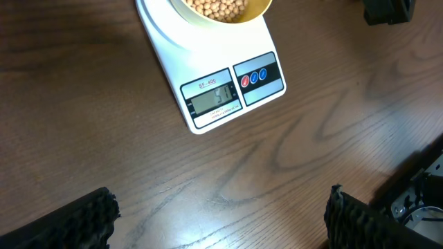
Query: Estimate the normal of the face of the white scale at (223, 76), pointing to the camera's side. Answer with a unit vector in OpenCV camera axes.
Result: (0.40, 0.04, -0.91)
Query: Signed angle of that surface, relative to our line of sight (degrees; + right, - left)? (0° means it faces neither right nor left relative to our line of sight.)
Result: 25
